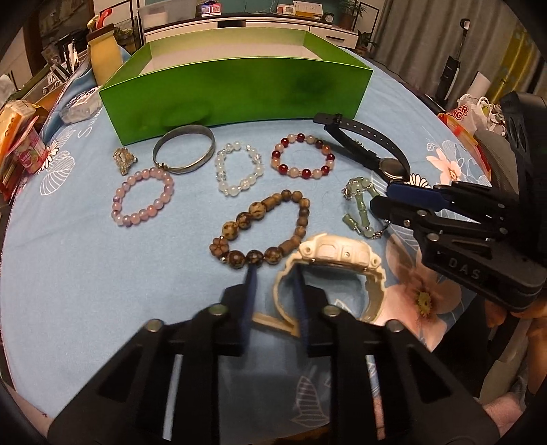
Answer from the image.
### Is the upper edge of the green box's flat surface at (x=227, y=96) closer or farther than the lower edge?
Closer

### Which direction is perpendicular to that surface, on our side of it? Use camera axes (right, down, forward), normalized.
x=0.24, y=0.87, z=-0.43

